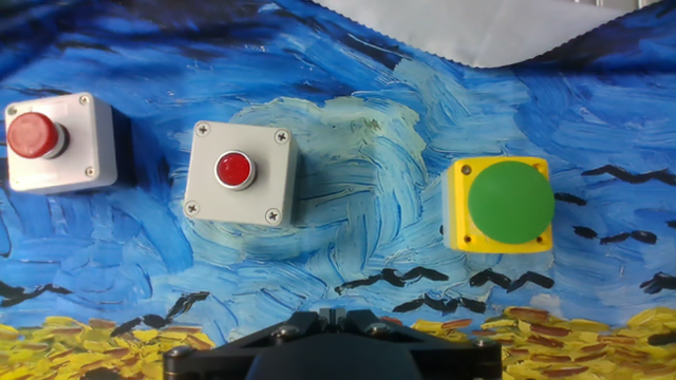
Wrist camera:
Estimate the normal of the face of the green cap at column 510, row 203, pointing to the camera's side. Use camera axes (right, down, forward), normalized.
(-0.09, -0.11, -0.99)
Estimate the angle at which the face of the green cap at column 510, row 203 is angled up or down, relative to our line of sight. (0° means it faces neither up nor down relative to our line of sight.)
Up by 5°
